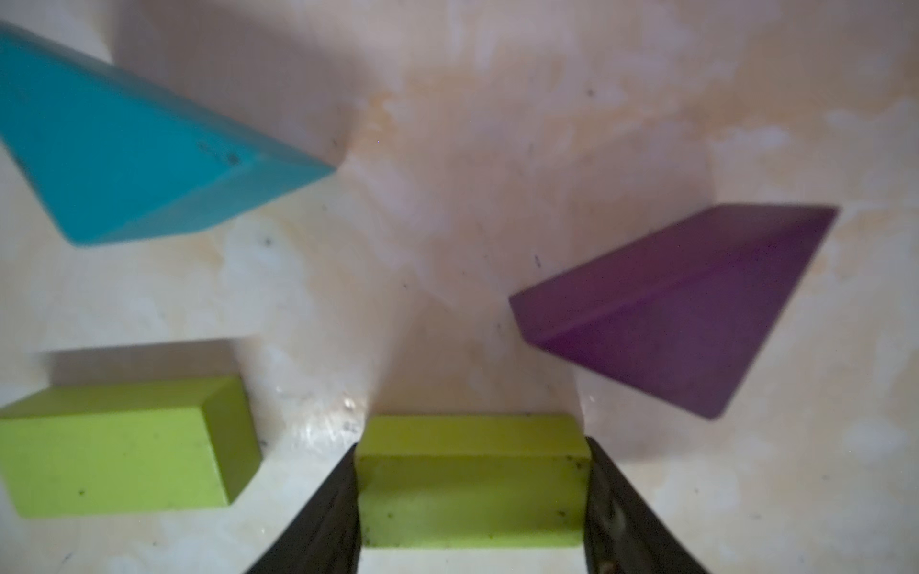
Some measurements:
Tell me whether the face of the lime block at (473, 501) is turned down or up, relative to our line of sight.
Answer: Down
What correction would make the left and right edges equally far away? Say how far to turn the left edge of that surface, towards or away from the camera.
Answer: Turn it away from the camera by 4 deg
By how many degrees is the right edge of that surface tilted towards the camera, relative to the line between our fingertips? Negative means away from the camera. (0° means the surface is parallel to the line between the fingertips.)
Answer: -2
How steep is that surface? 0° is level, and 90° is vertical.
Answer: 4 deg
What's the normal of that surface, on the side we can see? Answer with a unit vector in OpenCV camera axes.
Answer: [0.02, 0.19, -0.98]
